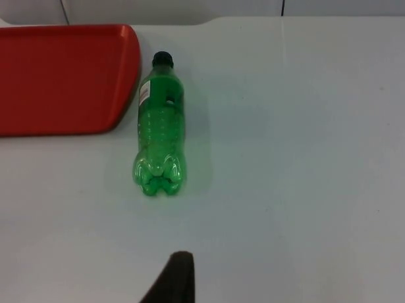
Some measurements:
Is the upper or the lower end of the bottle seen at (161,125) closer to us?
Lower
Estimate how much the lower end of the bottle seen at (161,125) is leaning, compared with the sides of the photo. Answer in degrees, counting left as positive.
1
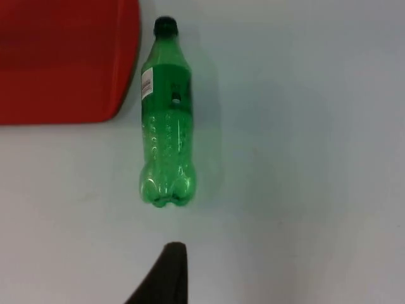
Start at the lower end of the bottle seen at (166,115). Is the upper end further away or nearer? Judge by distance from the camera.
Further away
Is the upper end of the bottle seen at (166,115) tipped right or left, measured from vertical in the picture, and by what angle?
Left by 1 degree
